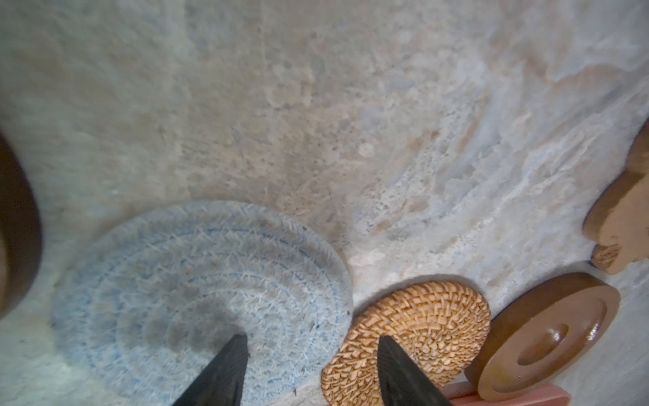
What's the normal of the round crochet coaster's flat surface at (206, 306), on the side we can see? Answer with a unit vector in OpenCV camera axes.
(0.22, 0.44, -0.87)

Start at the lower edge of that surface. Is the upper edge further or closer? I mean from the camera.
closer

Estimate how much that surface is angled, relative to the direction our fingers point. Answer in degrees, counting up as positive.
-2

